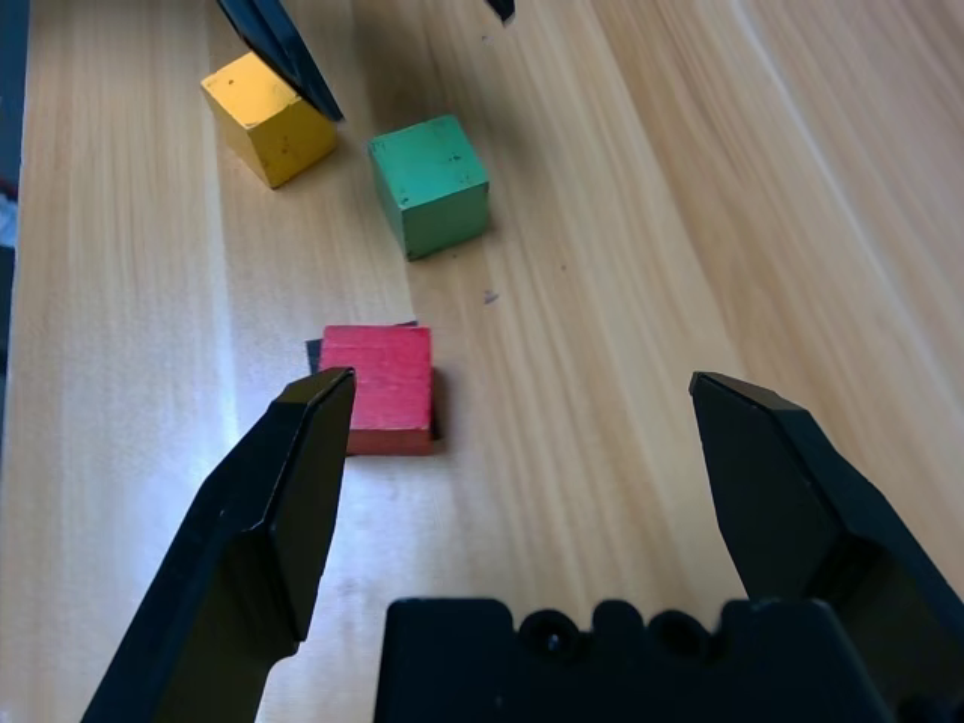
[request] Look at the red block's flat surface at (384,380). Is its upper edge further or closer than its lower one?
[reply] Further.
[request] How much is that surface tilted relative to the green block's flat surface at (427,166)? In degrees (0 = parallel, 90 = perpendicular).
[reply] 0°.
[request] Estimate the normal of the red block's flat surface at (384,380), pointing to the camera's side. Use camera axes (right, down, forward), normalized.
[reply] (0.07, -0.38, -0.92)
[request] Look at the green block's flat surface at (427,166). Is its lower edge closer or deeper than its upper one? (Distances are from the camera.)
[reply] Closer.
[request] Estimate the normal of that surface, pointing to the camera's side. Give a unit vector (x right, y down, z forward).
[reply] (0.07, -0.37, -0.93)
